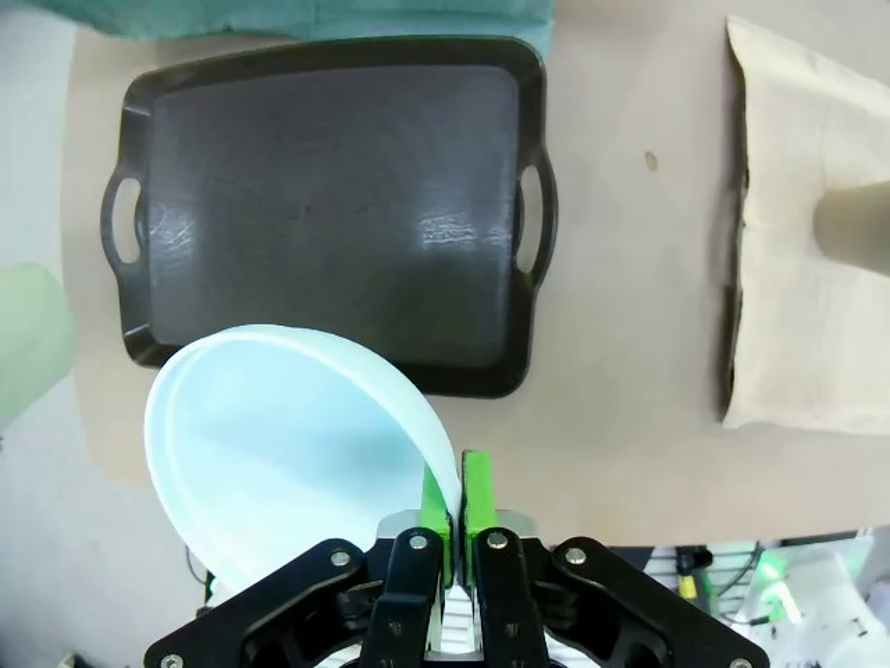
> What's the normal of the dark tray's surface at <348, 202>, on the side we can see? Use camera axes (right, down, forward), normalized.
[-0.12, 0.21, -0.97]
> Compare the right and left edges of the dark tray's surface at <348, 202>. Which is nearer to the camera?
right
